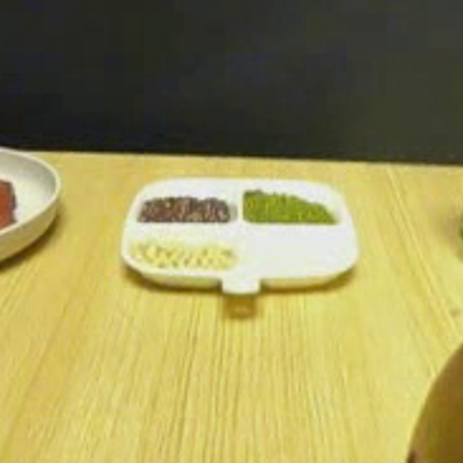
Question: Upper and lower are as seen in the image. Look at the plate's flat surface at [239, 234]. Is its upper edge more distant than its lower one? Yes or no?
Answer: Yes

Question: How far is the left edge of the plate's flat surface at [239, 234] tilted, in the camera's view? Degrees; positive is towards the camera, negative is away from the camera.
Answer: -1

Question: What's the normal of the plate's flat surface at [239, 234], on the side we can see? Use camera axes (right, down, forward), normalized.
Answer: (-0.01, -0.89, -0.46)

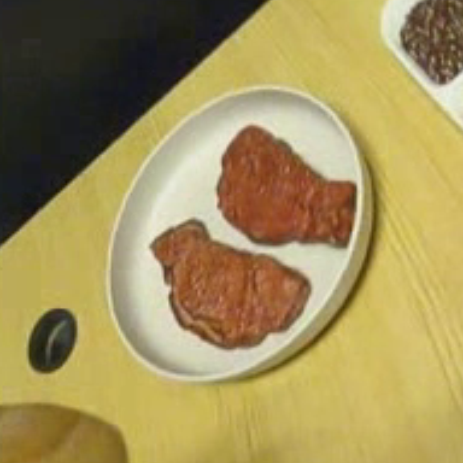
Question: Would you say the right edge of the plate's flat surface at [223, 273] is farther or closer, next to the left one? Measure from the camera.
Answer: Closer

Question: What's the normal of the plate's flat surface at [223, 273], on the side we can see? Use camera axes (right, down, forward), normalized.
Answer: (-0.64, -0.36, -0.68)

